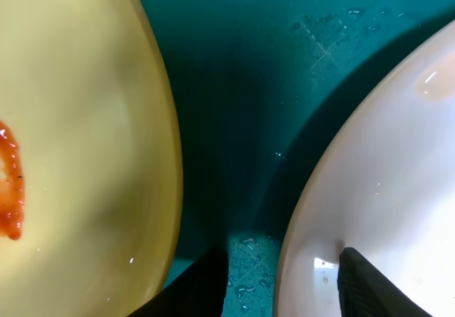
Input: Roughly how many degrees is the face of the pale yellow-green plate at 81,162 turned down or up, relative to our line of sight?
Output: Down by 17°
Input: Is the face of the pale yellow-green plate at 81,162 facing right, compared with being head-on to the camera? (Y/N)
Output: N
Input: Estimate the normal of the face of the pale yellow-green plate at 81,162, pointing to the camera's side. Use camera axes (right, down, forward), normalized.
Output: [-0.09, 0.25, -0.96]
